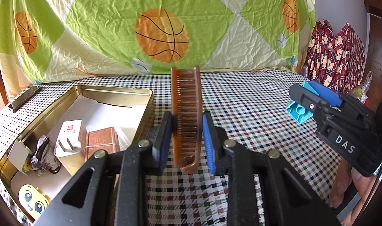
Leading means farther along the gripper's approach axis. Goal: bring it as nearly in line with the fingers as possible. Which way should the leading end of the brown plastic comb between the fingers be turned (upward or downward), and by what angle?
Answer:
Turn it downward by 70 deg.
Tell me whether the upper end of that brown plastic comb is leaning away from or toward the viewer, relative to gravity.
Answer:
Away from the viewer.
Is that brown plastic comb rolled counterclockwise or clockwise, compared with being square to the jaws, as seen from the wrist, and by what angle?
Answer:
Counterclockwise by 2 deg.
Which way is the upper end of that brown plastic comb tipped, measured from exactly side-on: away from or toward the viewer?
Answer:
Toward the viewer.
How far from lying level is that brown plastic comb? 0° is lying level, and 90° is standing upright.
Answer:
61 deg.
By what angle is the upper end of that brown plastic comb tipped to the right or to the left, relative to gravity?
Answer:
To the left by 6 deg.
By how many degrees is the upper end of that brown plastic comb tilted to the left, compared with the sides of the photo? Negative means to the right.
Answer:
1
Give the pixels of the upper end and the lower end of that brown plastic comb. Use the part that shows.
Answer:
(185, 66) and (187, 173)
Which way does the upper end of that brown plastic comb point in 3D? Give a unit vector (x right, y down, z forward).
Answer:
[-0.02, -0.99, -0.15]
